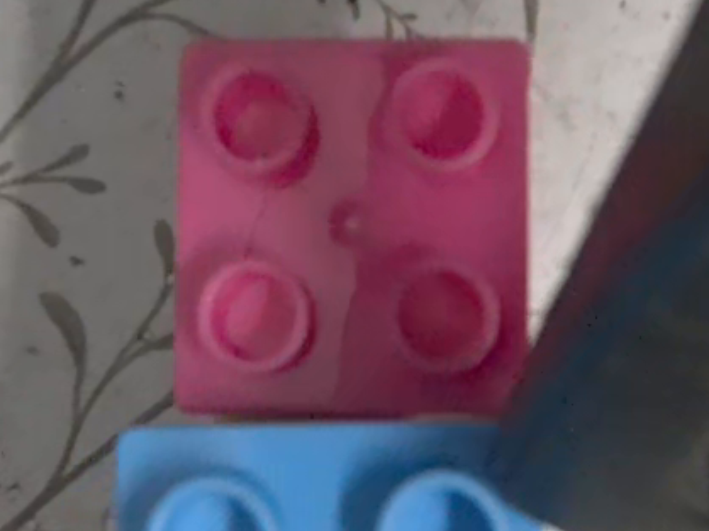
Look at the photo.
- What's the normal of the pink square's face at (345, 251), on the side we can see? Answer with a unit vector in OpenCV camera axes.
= [-0.07, -0.15, -0.99]
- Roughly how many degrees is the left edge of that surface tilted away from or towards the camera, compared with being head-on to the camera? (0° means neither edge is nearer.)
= away by 5 degrees
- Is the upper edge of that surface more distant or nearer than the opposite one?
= more distant
